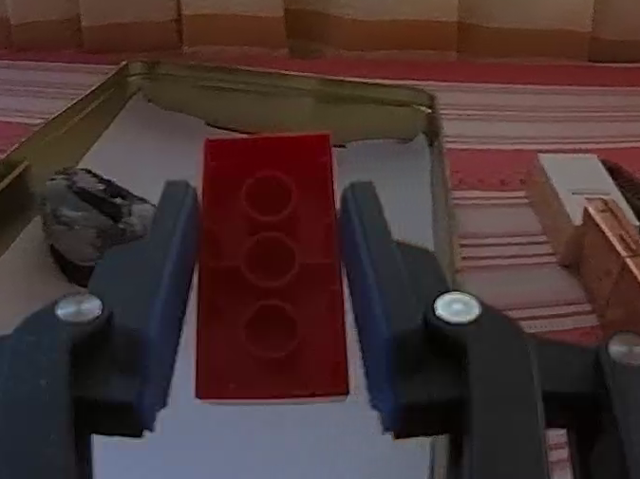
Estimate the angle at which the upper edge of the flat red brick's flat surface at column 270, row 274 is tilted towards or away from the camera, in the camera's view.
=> 15° away
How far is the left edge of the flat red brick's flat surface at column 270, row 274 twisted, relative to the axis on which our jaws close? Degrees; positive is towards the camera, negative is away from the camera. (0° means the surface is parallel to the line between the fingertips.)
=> -7
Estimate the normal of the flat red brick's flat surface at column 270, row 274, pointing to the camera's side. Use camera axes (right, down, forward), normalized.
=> (-0.02, -0.32, -0.95)
